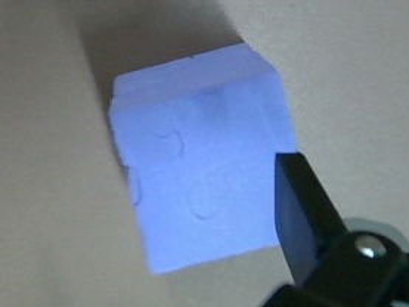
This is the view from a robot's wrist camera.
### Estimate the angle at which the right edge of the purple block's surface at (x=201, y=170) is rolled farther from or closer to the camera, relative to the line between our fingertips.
0 degrees

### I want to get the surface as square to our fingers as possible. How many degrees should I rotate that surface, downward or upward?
turn it down by 7 degrees

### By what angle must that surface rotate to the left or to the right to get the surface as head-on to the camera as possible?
turn it left by 6 degrees

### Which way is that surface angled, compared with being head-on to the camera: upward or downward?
down

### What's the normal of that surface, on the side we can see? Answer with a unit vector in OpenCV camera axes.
x=0.11, y=0.32, z=-0.94

